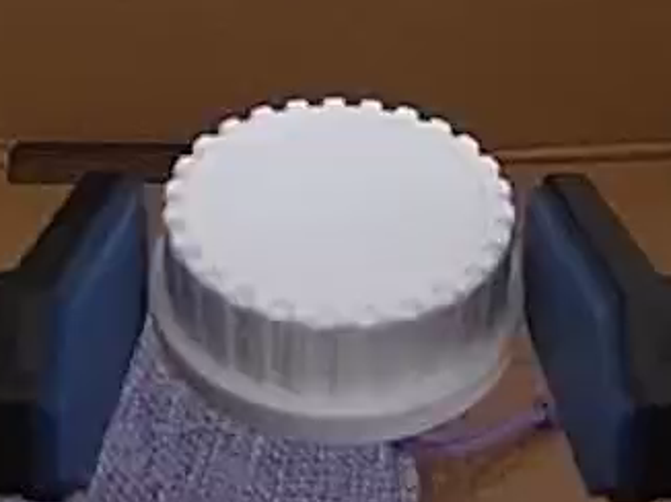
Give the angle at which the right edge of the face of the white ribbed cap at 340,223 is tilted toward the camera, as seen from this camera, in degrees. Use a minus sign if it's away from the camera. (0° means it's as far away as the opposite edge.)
3
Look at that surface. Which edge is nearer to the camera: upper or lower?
The lower edge.
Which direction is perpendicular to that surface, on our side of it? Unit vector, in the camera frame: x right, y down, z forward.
[-0.04, -0.74, -0.67]
